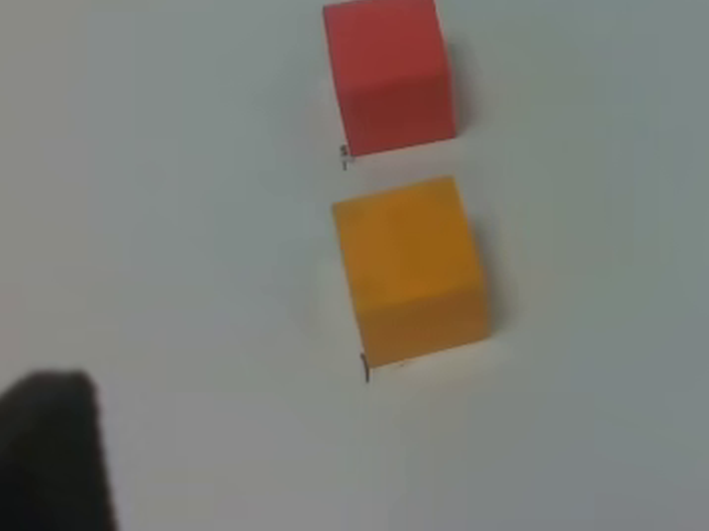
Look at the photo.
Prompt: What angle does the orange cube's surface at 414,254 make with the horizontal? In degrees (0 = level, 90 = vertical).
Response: 3°.

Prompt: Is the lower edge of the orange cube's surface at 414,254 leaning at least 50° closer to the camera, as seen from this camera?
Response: No.

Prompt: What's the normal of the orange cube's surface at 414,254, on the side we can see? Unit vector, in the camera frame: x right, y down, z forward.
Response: x=-0.08, y=-0.50, z=-0.86

